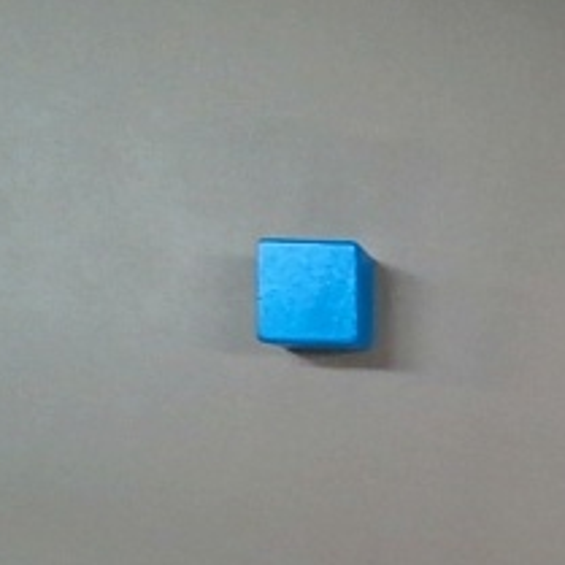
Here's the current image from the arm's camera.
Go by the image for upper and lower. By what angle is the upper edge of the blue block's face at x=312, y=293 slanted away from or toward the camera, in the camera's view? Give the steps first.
Normal (right, down, forward): [-0.27, -0.06, -0.96]
Result: 3° away from the camera
